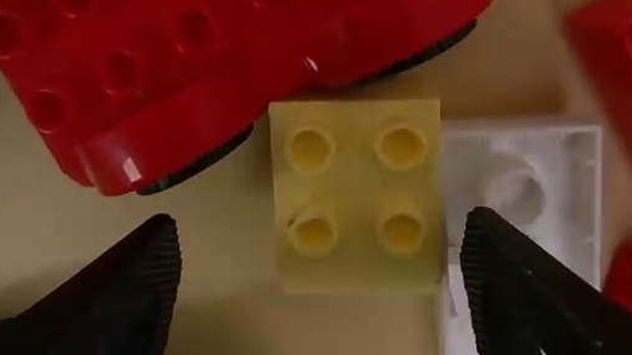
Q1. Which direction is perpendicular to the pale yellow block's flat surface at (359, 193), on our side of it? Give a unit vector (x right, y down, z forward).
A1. x=-0.07, y=0.32, z=-0.94

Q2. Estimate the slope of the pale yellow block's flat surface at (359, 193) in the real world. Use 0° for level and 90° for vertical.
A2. 3 deg

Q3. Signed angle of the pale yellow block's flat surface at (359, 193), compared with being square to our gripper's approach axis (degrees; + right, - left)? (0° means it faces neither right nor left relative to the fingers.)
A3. -4

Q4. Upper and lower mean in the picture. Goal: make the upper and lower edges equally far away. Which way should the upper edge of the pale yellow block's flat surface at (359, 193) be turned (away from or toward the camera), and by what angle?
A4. turn it 21 deg away from the camera

